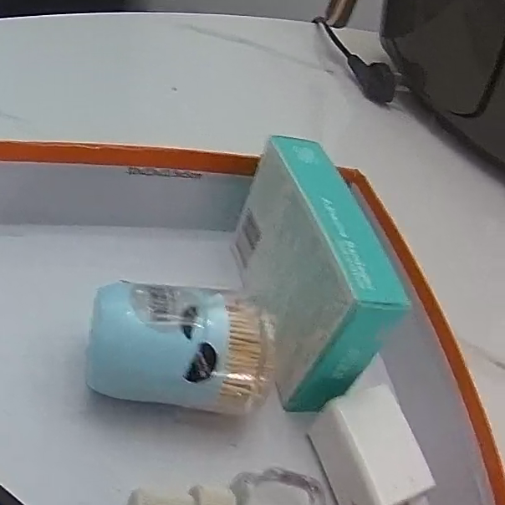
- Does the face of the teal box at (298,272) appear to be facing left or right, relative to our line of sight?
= left
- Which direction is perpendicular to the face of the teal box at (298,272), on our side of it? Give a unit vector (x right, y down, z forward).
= (-0.88, -0.06, -0.46)
